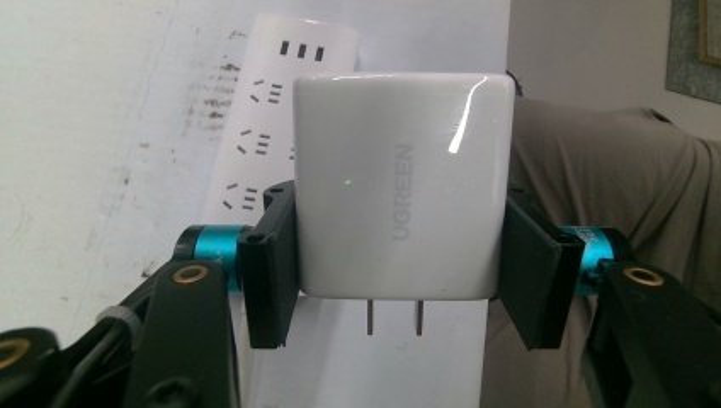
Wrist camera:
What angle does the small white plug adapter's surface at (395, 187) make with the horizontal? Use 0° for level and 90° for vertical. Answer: 25 degrees
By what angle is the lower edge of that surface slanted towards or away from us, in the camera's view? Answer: away by 9 degrees
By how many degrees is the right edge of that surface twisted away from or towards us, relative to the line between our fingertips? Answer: towards by 2 degrees
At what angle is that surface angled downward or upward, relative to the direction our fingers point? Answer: up by 6 degrees
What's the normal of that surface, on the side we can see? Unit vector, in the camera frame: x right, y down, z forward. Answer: (-0.04, 0.21, -0.98)
